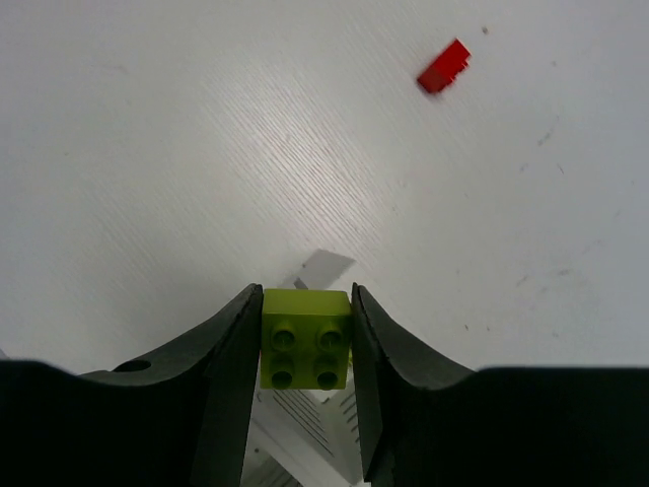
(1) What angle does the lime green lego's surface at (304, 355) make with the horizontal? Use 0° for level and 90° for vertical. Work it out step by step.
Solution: Normal (right, down, forward): (0.08, 0.24, -0.97)
Up: (0.15, 0.03, -0.99)
Result: 13 deg.
